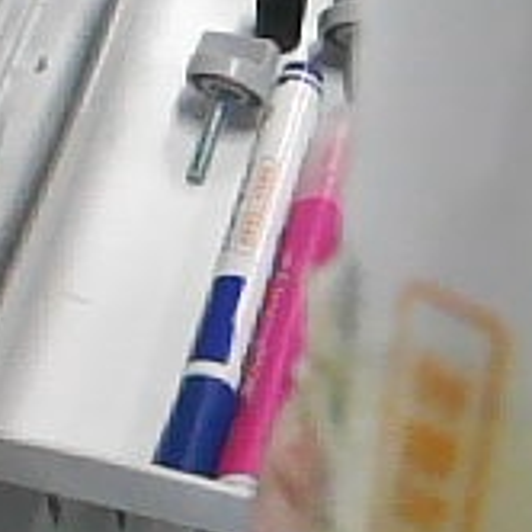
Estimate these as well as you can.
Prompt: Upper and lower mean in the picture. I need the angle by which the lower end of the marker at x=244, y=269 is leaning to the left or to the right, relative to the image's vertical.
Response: 17° left

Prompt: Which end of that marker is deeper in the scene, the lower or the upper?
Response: Upper

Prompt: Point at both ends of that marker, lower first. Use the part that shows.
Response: x=181, y=471 and x=308, y=61

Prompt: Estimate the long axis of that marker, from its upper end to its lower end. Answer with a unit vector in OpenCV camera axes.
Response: [-0.23, 0.76, -0.60]

